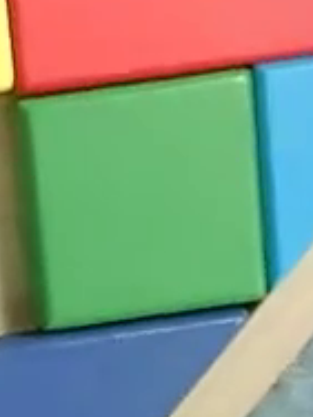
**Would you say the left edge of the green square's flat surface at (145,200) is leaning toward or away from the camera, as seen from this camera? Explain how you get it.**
Normal (right, down, forward): x=0.31, y=0.10, z=-0.94
Result: Toward.

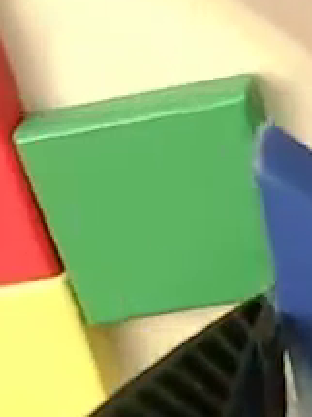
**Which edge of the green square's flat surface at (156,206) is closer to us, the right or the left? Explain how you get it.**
Normal (right, down, forward): x=-0.18, y=0.50, z=-0.85
Result: Right.

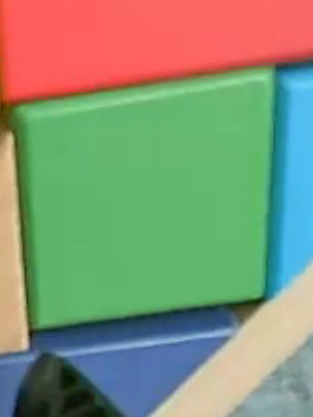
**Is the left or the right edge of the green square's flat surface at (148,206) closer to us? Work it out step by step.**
Normal (right, down, forward): x=0.36, y=0.38, z=-0.85
Result: Left.

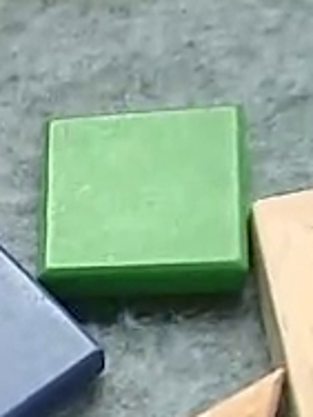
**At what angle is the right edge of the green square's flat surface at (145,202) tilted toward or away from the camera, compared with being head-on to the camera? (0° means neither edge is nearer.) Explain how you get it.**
Normal (right, down, forward): x=0.01, y=-0.57, z=-0.82
Result: 0 degrees.

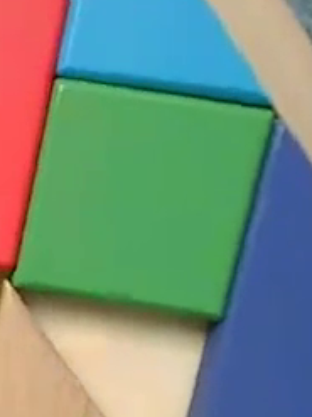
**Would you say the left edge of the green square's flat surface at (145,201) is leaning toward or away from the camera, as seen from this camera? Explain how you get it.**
Normal (right, down, forward): x=0.27, y=-0.05, z=-0.96
Result: Toward.

